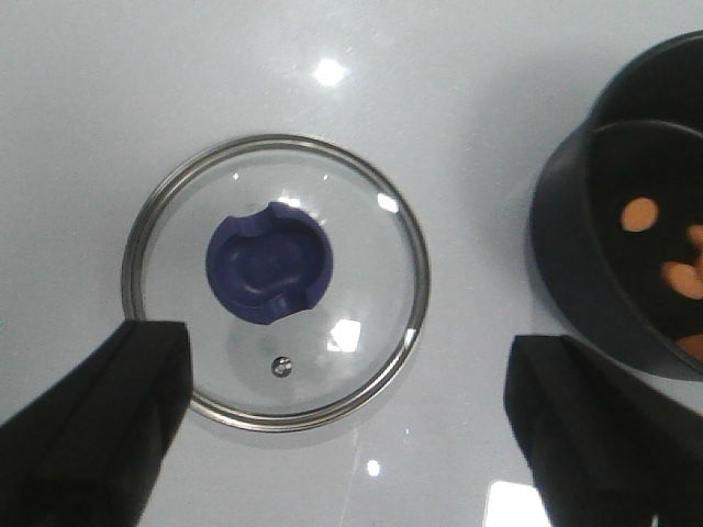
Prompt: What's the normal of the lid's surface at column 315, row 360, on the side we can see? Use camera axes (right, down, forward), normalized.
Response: [0.03, -0.18, -0.98]

